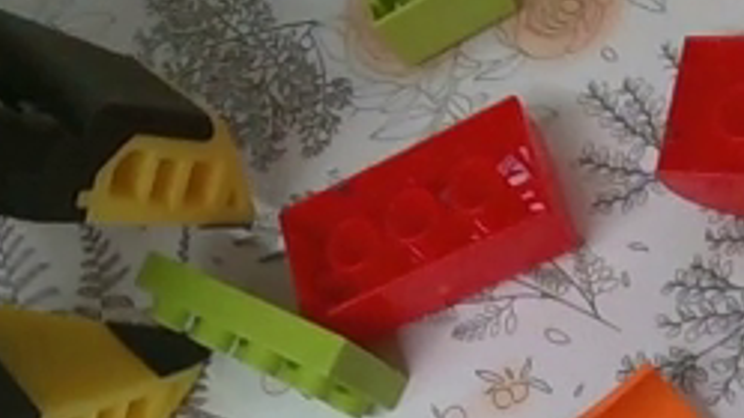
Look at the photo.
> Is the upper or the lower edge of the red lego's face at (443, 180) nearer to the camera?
lower
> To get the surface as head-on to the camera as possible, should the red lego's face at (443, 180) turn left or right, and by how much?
turn it 27 degrees right
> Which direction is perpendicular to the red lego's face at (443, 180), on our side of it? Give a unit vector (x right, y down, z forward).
(-0.47, -0.35, -0.81)
